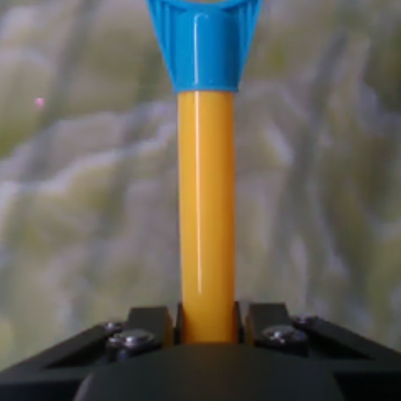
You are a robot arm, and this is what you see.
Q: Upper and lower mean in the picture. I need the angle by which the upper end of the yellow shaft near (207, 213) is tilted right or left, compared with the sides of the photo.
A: left by 1 deg
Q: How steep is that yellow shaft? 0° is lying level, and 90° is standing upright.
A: 2 deg
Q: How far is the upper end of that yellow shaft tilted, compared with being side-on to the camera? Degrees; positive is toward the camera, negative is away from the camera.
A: 2
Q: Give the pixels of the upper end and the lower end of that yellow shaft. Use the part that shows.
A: (205, 91) and (209, 342)
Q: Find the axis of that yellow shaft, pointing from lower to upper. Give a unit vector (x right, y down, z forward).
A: (-0.02, -1.00, -0.02)
